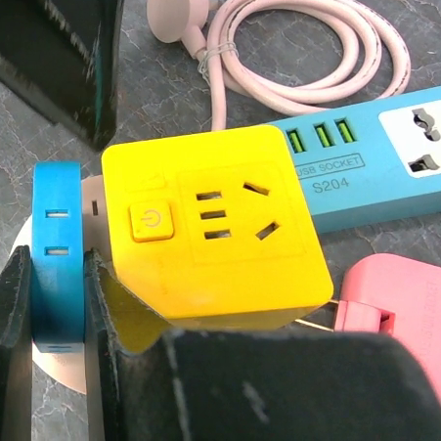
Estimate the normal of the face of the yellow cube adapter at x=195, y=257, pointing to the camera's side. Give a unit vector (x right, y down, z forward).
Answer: [0.18, -0.37, -0.91]
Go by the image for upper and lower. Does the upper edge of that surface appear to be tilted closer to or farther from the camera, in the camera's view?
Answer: Farther from the camera
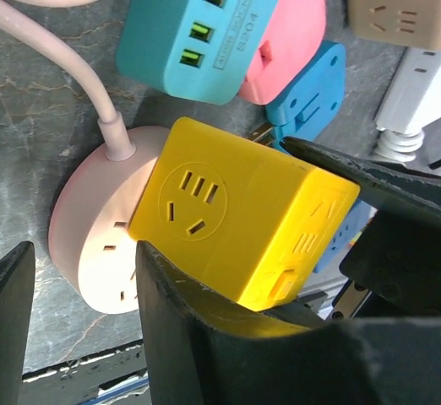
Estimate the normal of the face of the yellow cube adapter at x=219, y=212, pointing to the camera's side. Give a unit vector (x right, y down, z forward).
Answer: [-0.45, -0.09, -0.89]
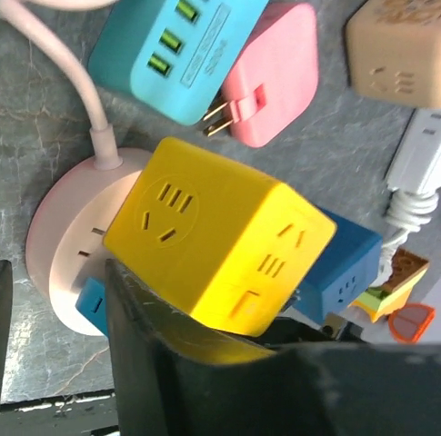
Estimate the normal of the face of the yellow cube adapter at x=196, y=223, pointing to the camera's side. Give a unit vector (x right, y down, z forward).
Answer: [-0.40, -0.24, -0.88]
